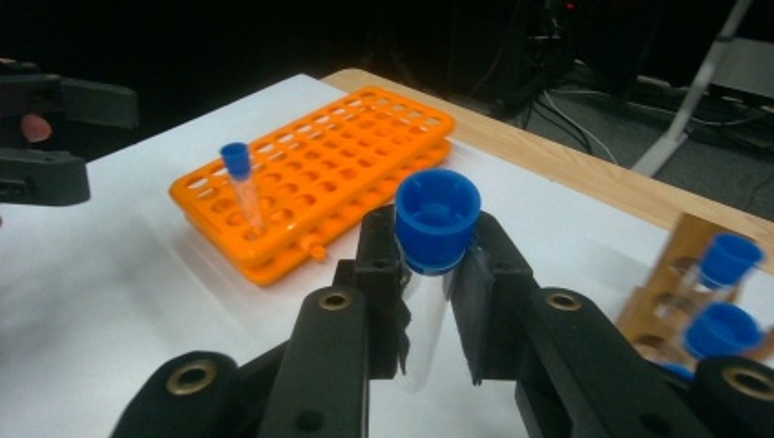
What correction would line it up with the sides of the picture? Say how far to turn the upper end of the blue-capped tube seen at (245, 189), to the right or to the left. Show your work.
Ends: upper (231, 143); lower (258, 234)
Result: Turn it to the right by 16 degrees.

